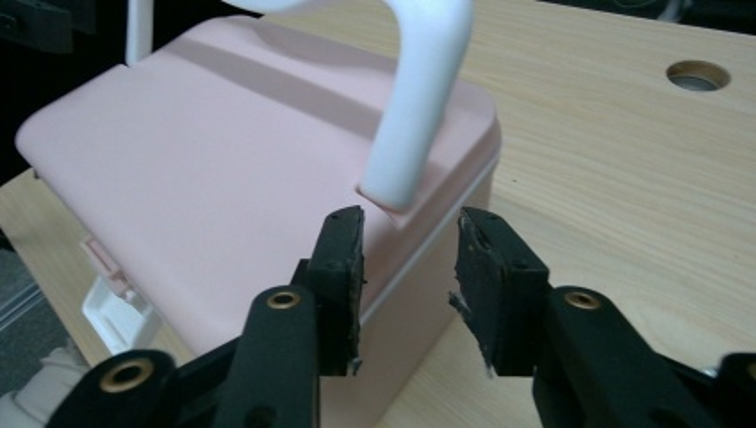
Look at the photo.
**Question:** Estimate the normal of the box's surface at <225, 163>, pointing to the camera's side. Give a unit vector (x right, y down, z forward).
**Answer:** x=-0.12, y=-0.59, z=-0.80

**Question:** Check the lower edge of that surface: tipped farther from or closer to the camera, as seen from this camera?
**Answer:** Closer.

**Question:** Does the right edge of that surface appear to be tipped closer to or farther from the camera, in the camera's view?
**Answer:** Closer.

